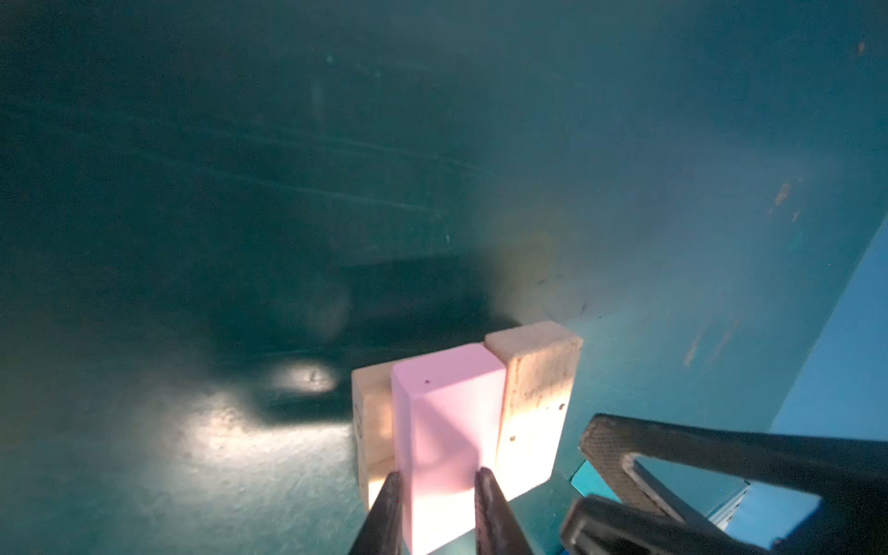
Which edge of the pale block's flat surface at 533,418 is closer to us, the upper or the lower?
Upper.
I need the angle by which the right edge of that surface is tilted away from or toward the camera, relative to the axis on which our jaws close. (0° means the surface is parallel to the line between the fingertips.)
27 degrees away.
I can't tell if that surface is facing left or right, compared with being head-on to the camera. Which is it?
Right.
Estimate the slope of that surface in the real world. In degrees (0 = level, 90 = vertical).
3 degrees.
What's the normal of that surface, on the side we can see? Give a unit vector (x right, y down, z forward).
(0.47, 0.26, -0.84)
